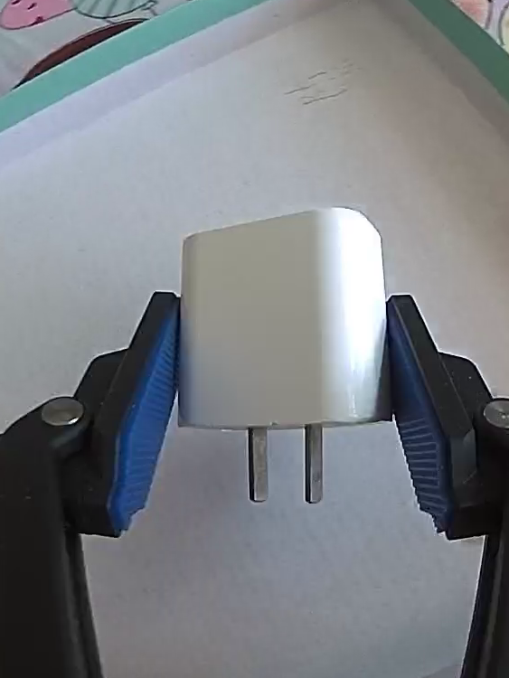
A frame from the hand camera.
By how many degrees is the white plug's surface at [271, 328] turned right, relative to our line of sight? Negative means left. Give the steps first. Normal (right, down, forward): [-0.40, -0.13, -0.91]
Result: -22
